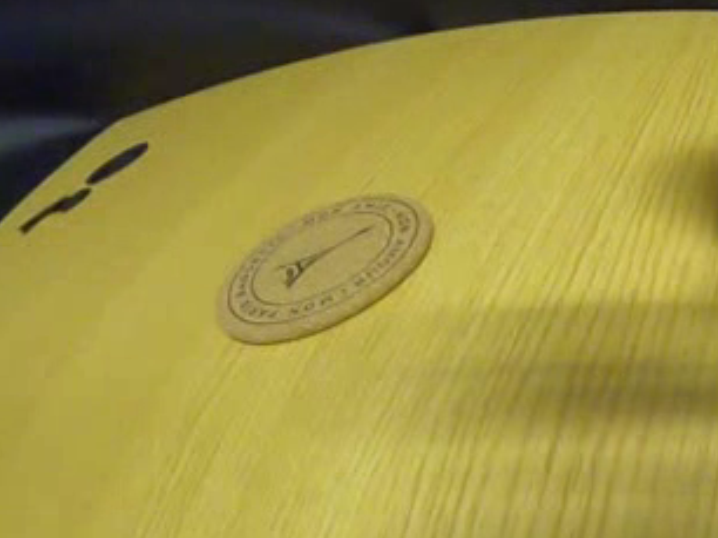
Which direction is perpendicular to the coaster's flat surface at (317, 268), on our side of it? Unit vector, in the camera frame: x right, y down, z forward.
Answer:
(-0.39, -0.75, -0.54)
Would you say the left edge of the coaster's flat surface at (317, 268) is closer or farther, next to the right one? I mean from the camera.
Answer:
farther
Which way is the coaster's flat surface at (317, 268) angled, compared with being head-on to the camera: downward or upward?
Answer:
up
